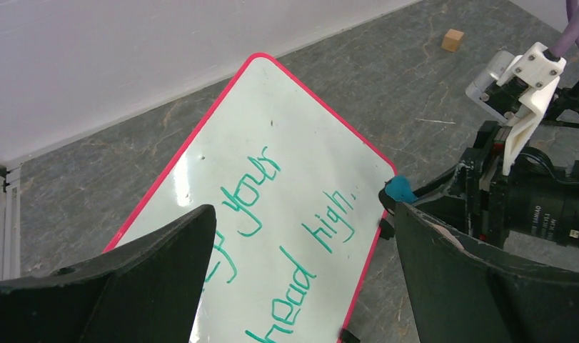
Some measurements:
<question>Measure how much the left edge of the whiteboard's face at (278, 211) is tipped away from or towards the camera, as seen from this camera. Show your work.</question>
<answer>Normal (right, down, forward): [0.48, -0.18, -0.86]
Result: towards by 27 deg</answer>
